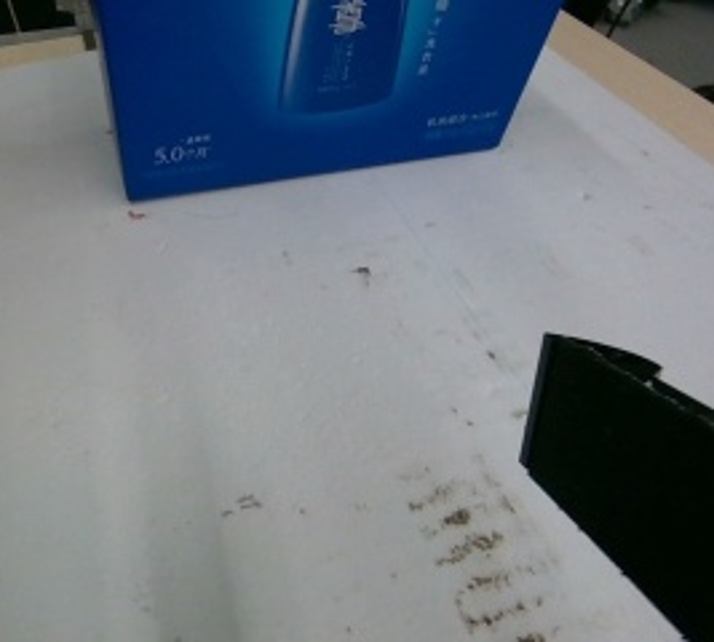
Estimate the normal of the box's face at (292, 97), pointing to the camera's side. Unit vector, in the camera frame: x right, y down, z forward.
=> [0.36, 0.75, -0.56]
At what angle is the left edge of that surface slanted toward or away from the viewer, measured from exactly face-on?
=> 21° toward the viewer
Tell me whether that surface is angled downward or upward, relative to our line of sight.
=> downward
